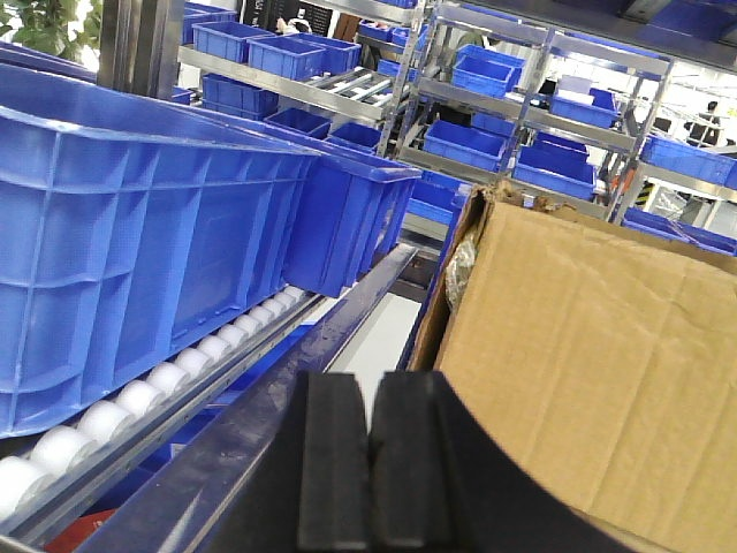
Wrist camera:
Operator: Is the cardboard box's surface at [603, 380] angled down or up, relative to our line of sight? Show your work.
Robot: Normal (right, down, forward): [-0.26, 0.11, -0.96]
Result: Down.
